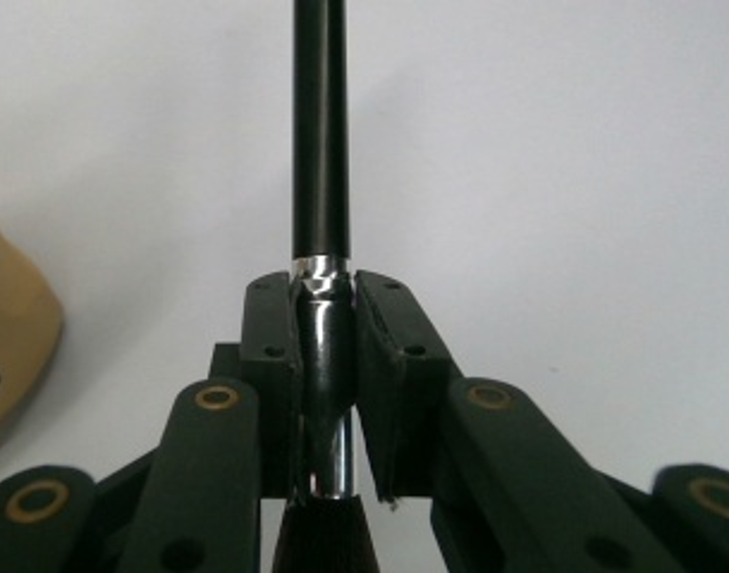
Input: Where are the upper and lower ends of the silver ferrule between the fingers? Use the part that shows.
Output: x=325, y=256 and x=329, y=497
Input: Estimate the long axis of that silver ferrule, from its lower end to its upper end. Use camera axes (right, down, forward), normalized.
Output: x=-0.02, y=-0.99, z=0.10
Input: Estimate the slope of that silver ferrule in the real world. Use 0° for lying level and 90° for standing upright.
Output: 10 deg
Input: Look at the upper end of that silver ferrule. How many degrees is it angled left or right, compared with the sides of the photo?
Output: Left by 1 deg
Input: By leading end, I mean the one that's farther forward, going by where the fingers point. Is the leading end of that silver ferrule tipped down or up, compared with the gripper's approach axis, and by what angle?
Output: Up by 67 deg
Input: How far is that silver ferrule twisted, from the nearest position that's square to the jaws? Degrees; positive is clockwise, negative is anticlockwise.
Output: 0
